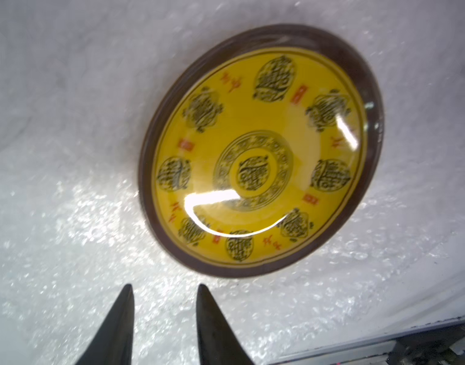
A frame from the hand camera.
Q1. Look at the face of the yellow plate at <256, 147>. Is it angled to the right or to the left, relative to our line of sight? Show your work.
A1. Normal (right, down, forward): (0.34, 0.40, -0.85)
Result: Right

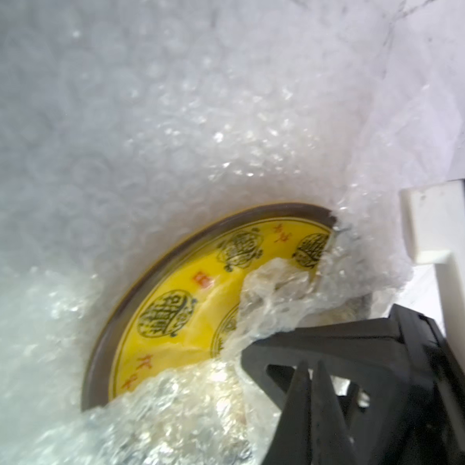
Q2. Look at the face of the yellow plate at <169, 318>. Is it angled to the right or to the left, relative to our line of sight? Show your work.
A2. Normal (right, down, forward): (0.33, 0.38, -0.86)
Result: Right

